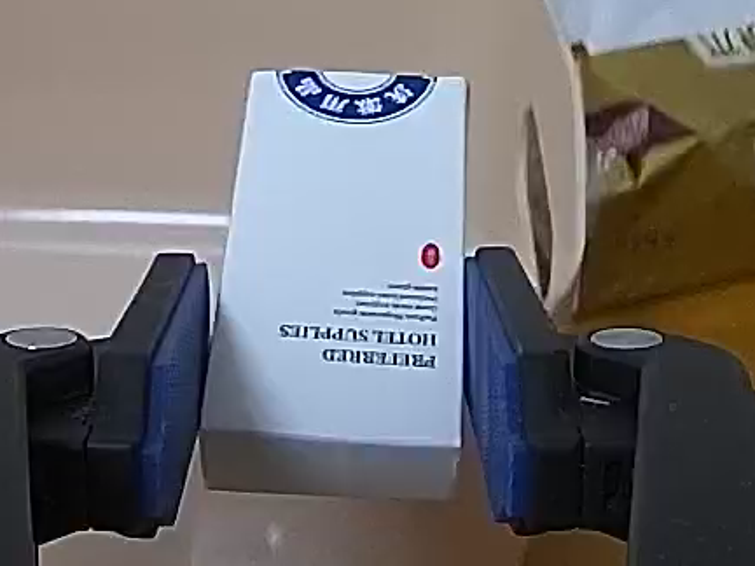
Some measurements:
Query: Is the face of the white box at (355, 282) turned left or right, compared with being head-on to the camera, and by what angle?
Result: Right by 2°
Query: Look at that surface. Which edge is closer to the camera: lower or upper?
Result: Lower
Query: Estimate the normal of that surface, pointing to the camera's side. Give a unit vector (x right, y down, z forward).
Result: x=0.04, y=-0.55, z=-0.83
